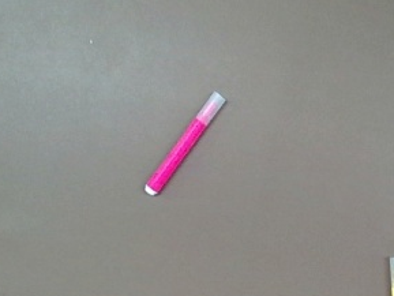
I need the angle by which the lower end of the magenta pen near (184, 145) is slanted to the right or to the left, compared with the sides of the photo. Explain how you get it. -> Ends: lower (148, 194); upper (221, 95)
Result: to the left by 37°
